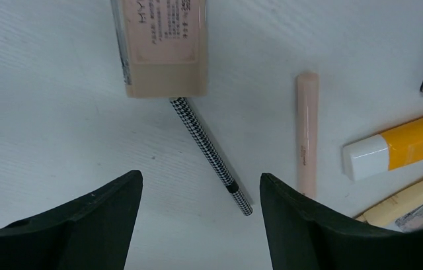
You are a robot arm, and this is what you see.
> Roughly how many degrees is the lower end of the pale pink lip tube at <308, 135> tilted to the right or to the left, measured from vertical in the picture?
1° to the left
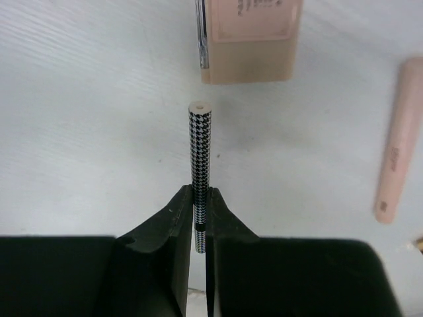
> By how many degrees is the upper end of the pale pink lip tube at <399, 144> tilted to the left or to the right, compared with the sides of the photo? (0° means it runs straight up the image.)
10° to the right
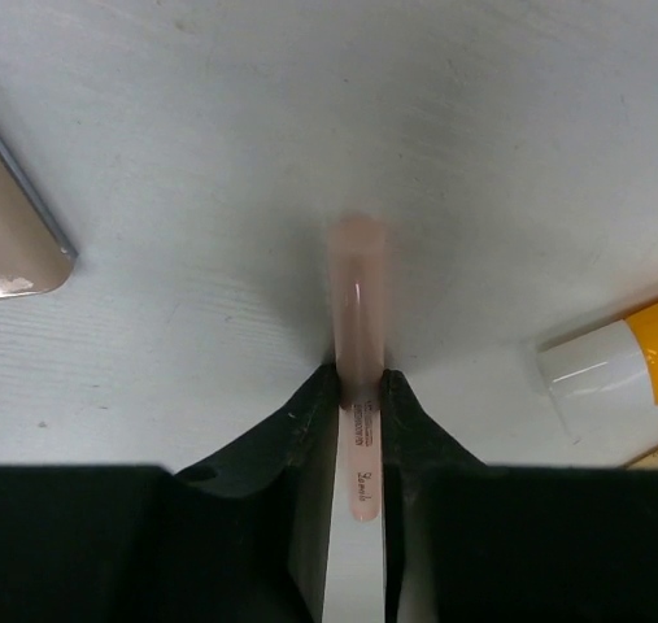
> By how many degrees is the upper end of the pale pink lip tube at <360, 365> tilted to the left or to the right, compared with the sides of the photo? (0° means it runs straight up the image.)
2° to the left
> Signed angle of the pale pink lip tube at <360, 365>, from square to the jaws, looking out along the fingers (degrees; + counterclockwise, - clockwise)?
0
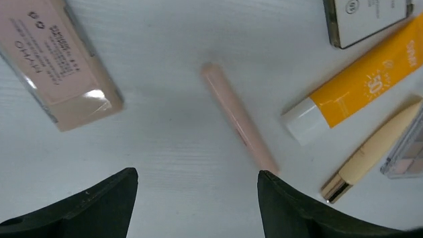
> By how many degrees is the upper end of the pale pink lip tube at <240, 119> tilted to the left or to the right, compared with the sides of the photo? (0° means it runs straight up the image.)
31° to the left
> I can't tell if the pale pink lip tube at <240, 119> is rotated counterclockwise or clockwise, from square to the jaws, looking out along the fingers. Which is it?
Counterclockwise
